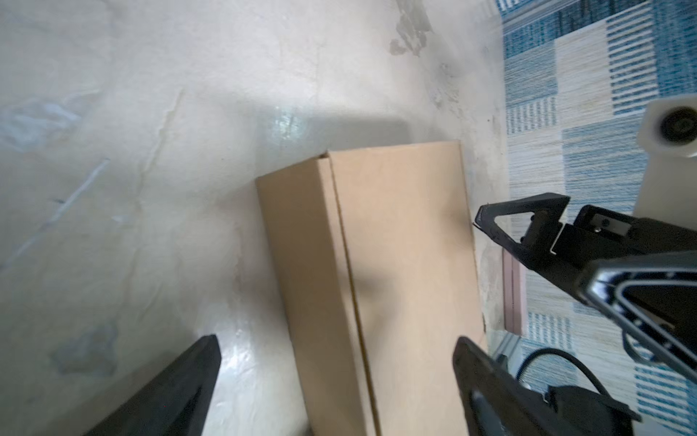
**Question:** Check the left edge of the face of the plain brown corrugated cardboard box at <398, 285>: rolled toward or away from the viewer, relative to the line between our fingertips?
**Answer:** toward

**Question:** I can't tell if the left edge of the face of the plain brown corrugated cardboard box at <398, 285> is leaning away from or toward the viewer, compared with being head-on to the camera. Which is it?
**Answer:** toward

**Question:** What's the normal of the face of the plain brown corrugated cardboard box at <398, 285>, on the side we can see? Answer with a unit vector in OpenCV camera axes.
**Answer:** (0.72, -0.02, -0.69)

